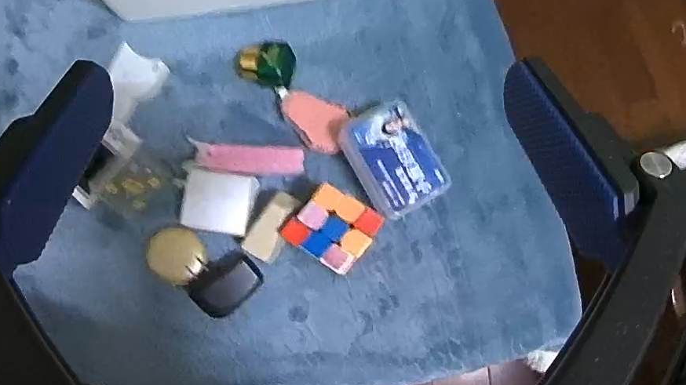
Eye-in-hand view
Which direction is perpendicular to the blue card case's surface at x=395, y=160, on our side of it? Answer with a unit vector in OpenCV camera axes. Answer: [0.18, -0.14, -0.97]
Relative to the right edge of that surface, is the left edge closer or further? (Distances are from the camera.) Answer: closer
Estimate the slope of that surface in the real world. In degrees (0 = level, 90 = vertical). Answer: 12 degrees
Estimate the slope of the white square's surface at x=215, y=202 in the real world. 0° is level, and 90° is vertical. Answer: 1 degree
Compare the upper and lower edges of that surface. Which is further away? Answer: upper
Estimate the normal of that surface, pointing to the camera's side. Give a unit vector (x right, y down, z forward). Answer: [-0.05, -0.15, -0.99]
